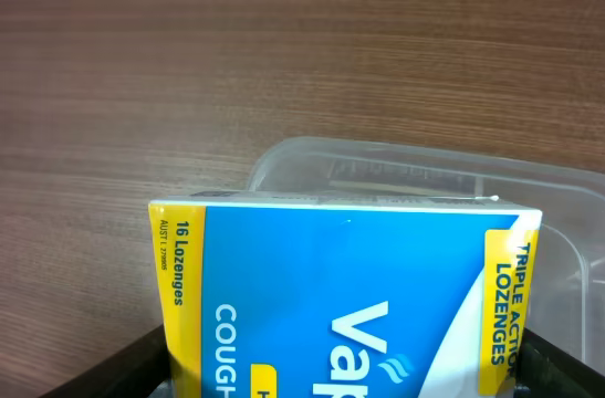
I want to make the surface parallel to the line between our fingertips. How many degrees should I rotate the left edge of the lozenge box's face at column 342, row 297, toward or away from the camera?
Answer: 0°
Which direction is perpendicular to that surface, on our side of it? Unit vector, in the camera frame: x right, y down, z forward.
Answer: x=-0.13, y=0.03, z=-0.99
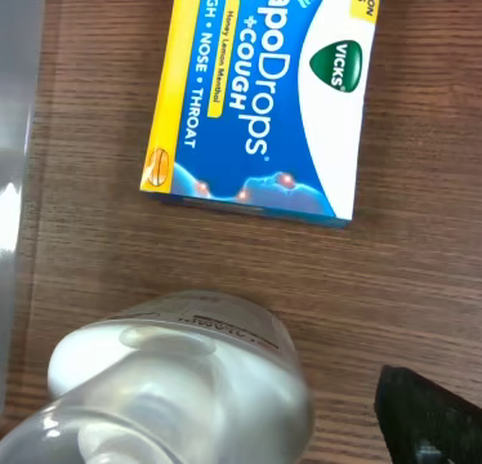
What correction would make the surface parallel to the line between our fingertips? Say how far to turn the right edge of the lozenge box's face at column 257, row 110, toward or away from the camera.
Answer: Turn it away from the camera by 9°
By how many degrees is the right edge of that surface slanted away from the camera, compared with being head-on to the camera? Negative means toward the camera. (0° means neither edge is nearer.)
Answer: -2
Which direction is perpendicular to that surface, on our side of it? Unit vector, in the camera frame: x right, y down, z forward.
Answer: x=-0.06, y=-0.03, z=-1.00
